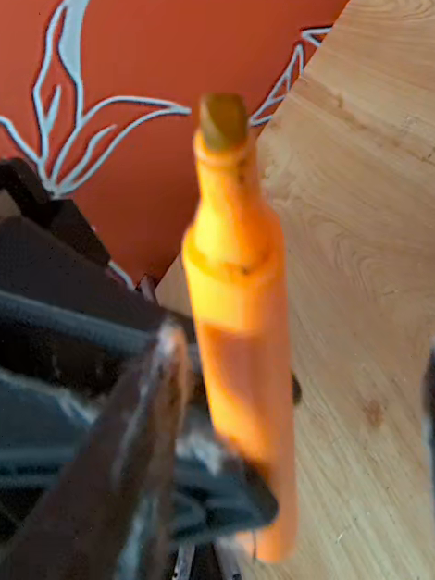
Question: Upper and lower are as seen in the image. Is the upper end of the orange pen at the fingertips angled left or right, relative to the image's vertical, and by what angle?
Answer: 8 deg left

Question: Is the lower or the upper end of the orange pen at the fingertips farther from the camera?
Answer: lower

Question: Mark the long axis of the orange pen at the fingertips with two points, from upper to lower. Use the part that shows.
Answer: 212,94 and 278,560

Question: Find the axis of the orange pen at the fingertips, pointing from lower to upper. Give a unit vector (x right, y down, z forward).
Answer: [-0.14, -0.63, -0.76]

